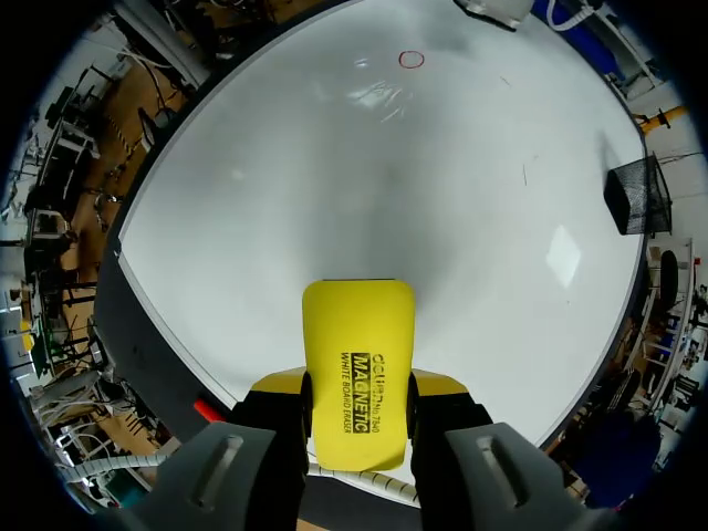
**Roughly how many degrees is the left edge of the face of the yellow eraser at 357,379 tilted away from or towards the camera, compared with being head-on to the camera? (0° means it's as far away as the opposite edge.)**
1 degree away

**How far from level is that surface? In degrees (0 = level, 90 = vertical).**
6 degrees

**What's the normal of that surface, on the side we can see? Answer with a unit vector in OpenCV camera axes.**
[-0.03, -0.08, -1.00]

